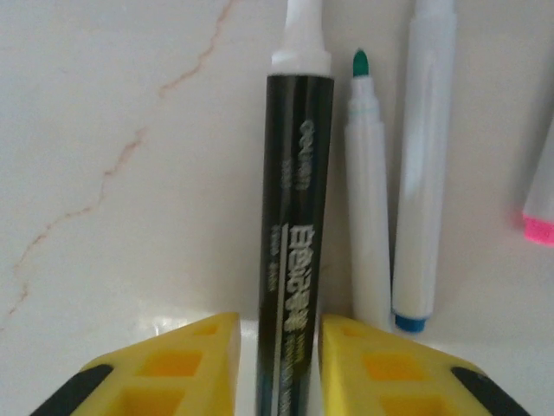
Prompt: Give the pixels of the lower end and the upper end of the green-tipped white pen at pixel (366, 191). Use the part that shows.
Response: (371, 330) and (361, 48)

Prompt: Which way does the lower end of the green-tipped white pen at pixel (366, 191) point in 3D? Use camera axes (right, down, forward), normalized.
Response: [0.10, 0.97, 0.23]

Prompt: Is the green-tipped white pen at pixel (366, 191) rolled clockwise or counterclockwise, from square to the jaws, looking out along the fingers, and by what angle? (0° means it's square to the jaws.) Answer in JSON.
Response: {"direction": "CCW", "degrees": 6}

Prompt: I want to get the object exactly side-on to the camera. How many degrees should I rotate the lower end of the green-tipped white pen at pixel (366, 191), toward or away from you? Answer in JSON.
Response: {"turn": "toward", "degrees": 14}

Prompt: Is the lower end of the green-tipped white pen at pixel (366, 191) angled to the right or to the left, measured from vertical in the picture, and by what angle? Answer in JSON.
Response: {"direction": "right", "degrees": 2}

